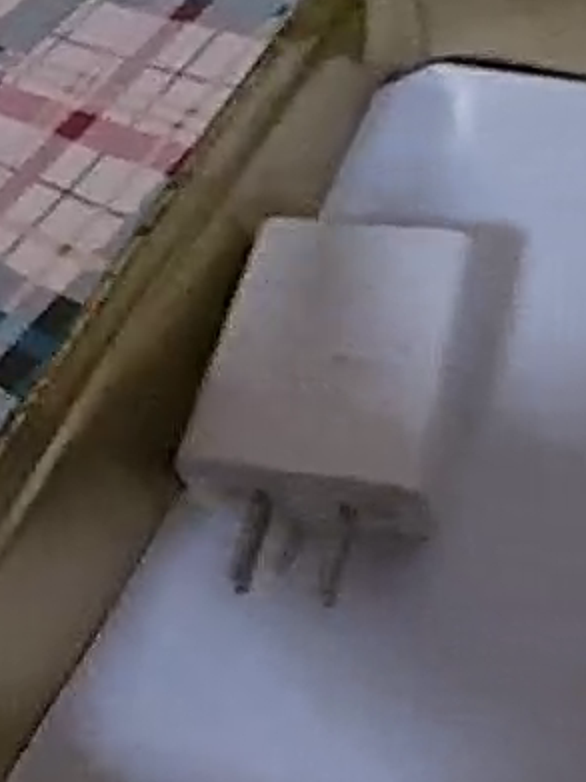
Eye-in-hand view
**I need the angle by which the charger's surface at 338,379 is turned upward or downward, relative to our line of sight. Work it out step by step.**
Normal (right, down, forward): x=-0.22, y=-0.52, z=-0.82
Result: up by 33 deg

